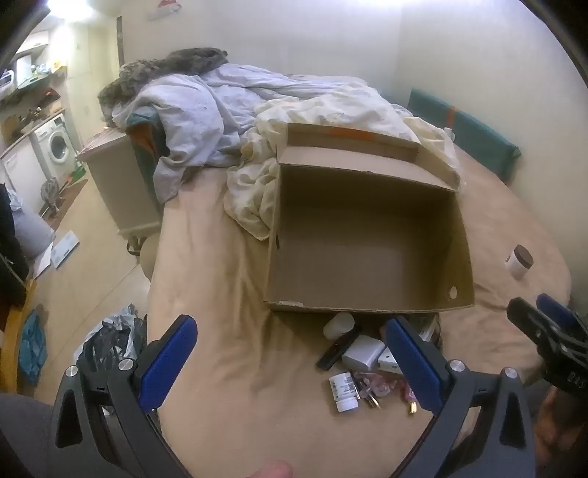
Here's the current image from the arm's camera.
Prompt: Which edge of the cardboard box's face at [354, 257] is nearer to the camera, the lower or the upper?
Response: lower

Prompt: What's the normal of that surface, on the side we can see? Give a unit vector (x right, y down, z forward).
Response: [0.01, -0.39, -0.92]

